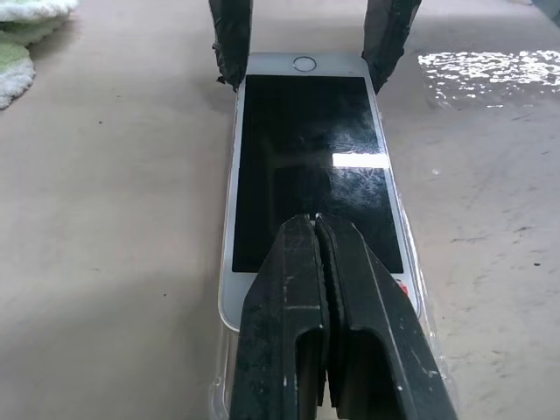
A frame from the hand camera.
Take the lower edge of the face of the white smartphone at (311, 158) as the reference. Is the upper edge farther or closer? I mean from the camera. Farther.
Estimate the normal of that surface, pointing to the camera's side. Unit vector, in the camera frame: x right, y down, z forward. (0.02, -0.51, -0.86)
